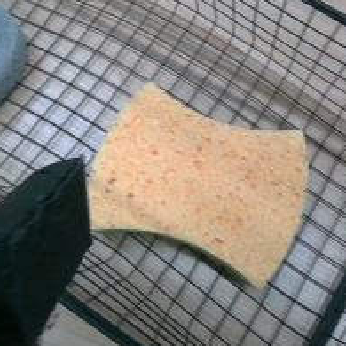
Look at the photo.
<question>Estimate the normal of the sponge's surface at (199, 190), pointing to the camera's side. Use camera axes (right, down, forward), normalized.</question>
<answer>(-0.04, -0.27, -0.96)</answer>
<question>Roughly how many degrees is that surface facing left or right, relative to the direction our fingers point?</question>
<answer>right by 3°</answer>
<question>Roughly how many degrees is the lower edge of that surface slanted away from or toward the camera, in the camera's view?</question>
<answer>toward the camera by 13°</answer>
